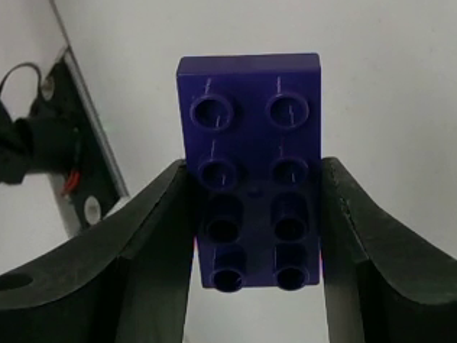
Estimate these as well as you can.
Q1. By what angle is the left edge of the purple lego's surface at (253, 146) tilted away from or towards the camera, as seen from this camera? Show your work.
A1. Normal (right, down, forward): x=-0.03, y=0.52, z=-0.86
Result: 0 deg

